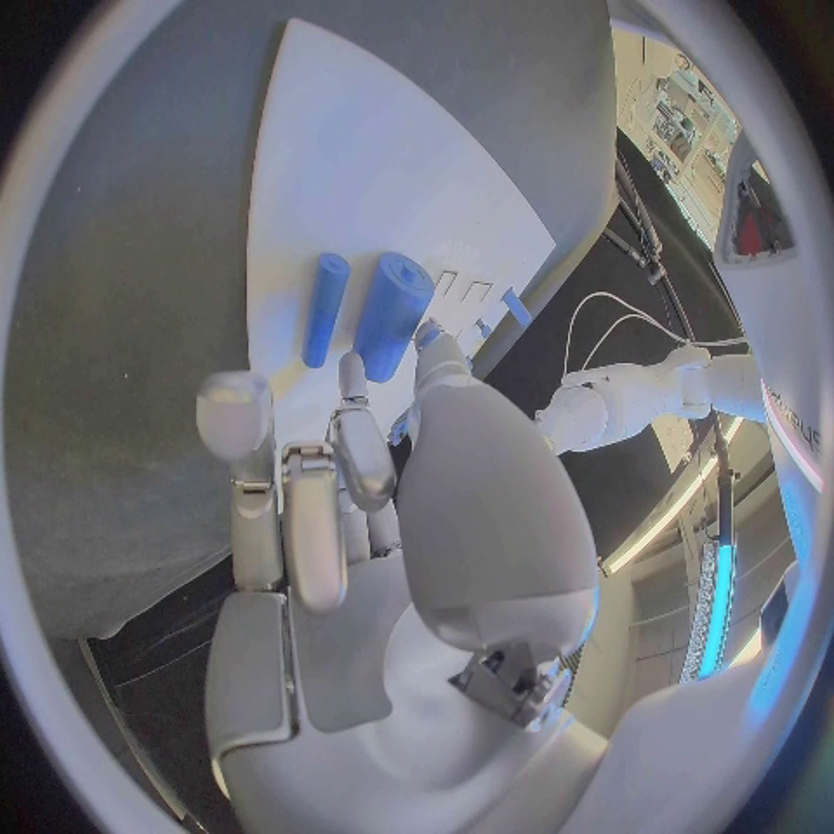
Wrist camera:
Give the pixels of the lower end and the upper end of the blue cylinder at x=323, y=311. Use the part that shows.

x=311, y=367 and x=337, y=254

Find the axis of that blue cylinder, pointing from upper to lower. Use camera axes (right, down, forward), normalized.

(-0.48, 0.55, 0.69)

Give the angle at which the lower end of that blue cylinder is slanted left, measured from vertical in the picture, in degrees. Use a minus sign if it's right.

13

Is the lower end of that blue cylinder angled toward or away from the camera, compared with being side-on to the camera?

Away

